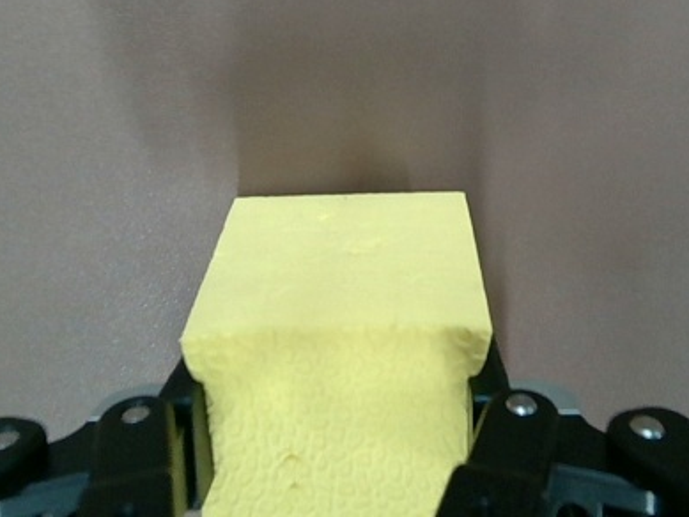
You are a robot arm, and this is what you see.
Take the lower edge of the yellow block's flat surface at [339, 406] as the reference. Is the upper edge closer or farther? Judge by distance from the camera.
closer
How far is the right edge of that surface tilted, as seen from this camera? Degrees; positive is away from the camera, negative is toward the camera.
-1
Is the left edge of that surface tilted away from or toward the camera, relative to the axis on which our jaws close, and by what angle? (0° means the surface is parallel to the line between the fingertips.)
3° toward
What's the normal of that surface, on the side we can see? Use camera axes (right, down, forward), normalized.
[-0.01, 0.27, -0.96]
